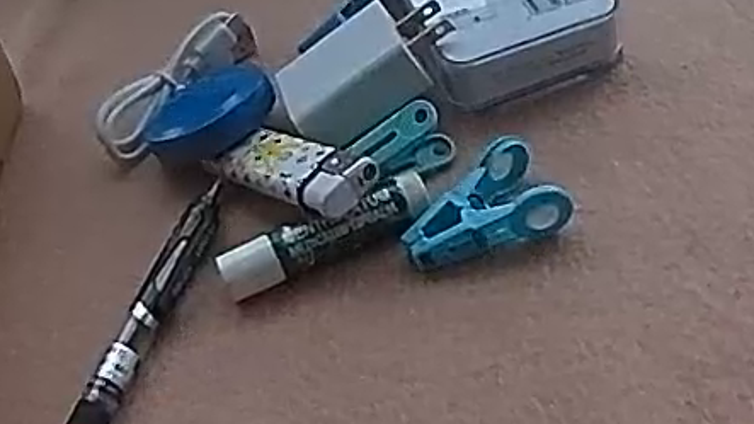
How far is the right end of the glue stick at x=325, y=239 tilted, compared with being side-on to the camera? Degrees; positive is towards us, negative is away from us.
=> -3
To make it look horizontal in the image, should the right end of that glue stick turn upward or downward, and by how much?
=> turn it down by 22 degrees
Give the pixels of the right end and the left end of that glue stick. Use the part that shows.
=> x=430, y=196 and x=221, y=282
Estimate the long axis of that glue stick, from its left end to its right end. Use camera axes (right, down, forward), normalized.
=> (0.92, -0.37, 0.10)
